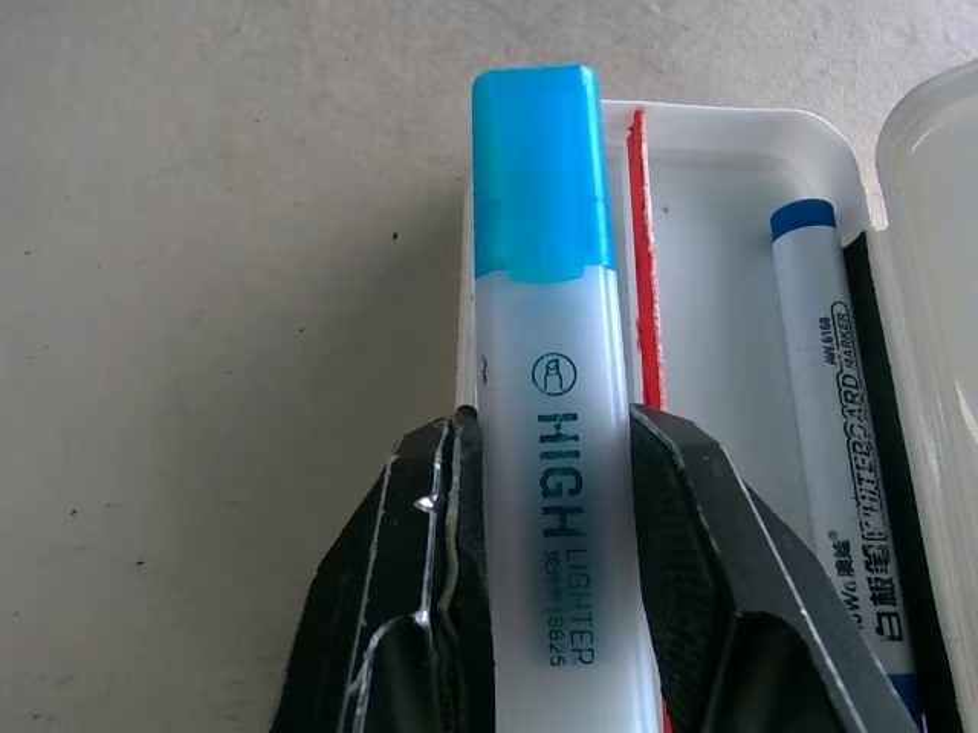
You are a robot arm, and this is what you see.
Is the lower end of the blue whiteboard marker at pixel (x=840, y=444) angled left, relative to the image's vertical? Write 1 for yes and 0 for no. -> 0
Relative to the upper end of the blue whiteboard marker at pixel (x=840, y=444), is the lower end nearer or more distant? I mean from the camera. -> nearer
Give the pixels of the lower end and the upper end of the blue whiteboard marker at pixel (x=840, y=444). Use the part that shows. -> (x=895, y=729) and (x=792, y=201)
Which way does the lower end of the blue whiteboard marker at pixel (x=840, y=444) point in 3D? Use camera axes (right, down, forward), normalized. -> (0.01, 0.95, -0.31)
